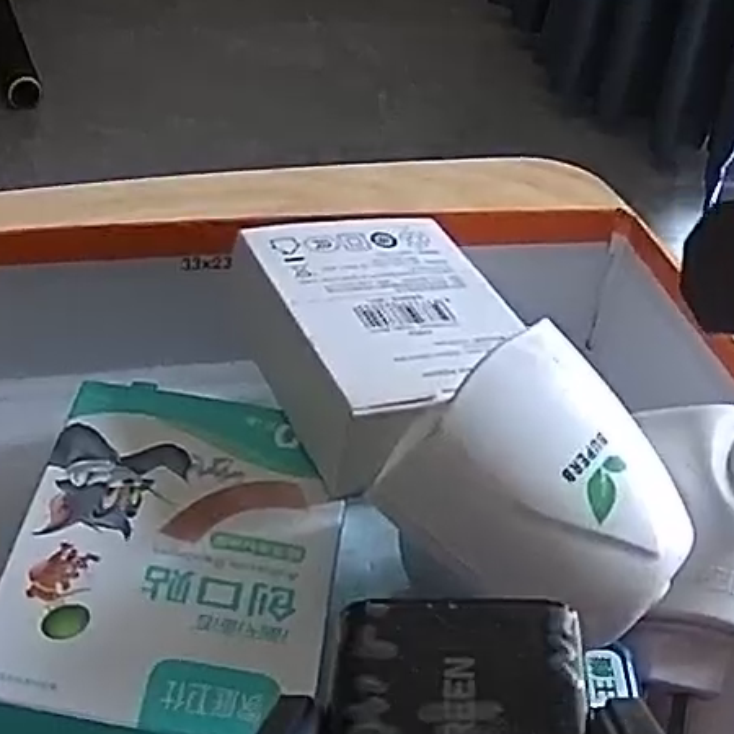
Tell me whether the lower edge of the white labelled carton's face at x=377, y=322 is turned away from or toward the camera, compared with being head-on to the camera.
toward the camera
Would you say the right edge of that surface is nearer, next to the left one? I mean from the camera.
no
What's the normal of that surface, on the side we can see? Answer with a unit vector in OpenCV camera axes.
[0.18, -0.79, -0.58]
